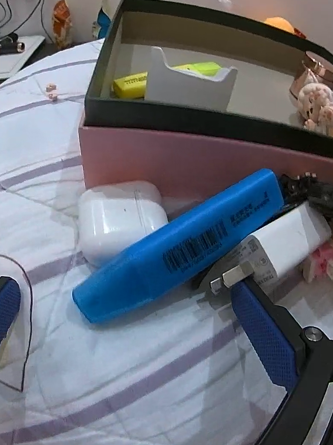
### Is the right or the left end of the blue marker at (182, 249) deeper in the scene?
the right end

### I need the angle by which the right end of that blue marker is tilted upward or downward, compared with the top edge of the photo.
34 degrees upward

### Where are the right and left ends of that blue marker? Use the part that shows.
(278, 179) and (79, 311)

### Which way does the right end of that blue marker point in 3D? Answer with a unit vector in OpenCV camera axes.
(0.83, -0.54, 0.14)

